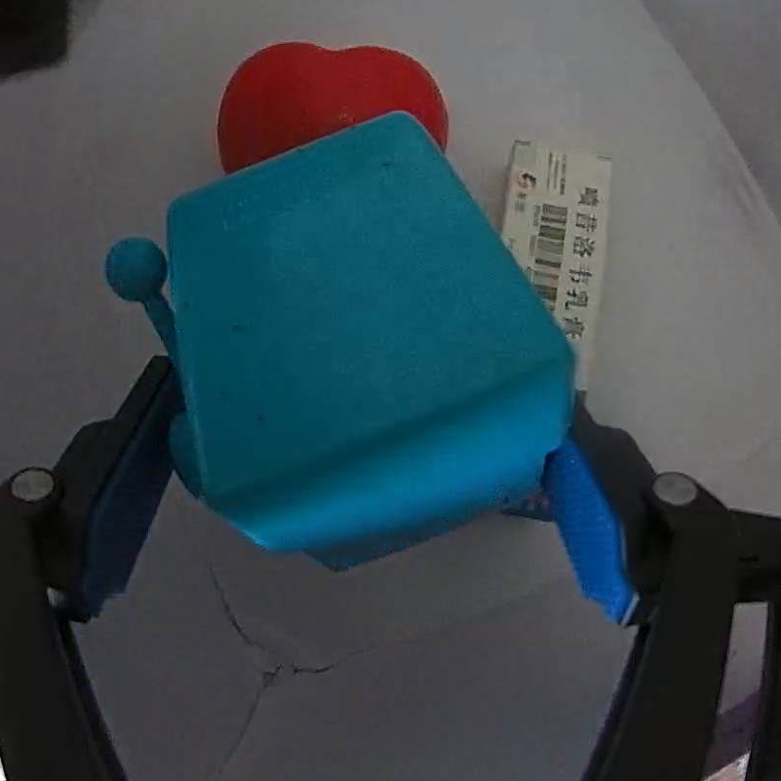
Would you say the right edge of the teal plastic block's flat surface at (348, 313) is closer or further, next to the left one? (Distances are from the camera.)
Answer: closer
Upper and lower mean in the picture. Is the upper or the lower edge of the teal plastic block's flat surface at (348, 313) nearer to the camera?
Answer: lower
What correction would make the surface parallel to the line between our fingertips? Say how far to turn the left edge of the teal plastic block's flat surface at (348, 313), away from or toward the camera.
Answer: turn it toward the camera by 11°
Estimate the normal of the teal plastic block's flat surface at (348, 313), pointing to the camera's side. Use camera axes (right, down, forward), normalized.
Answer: x=-0.14, y=-0.43, z=-0.89
